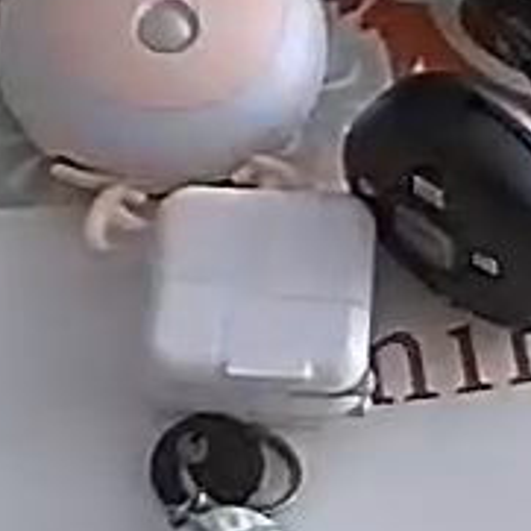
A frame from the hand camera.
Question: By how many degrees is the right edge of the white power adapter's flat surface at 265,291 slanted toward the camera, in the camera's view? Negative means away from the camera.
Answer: -2

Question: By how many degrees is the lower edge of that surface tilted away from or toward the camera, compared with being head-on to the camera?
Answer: 25 deg toward the camera

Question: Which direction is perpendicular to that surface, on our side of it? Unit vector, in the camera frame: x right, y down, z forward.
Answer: (0.02, -0.44, -0.90)

